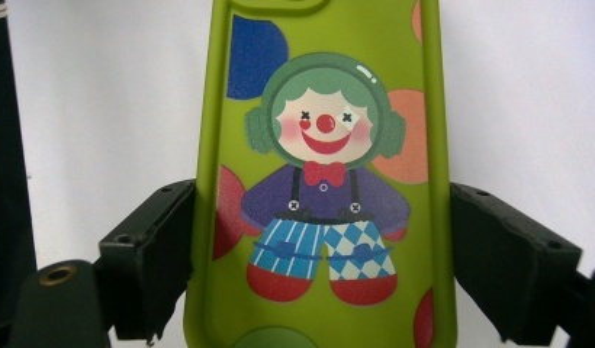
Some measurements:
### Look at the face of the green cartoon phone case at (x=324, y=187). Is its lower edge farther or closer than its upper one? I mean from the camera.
Closer.

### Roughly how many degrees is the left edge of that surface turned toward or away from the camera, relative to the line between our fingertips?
Away by 1 degree.

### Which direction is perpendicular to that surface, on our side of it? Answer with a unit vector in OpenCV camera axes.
[0.02, -0.20, -0.98]

